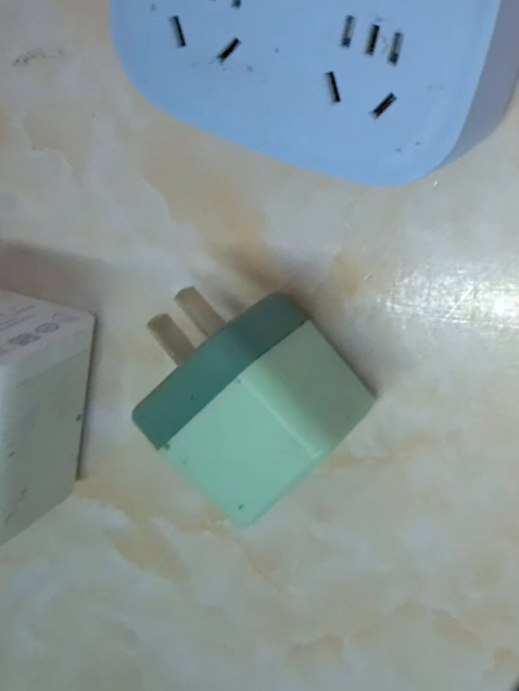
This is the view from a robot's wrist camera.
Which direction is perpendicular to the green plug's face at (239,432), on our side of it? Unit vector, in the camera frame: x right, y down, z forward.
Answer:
(-0.55, 0.42, -0.72)
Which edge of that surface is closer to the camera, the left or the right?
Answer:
The right edge
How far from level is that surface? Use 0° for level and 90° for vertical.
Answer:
2 degrees
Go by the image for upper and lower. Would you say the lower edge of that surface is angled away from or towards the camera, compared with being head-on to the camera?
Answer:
Away from the camera
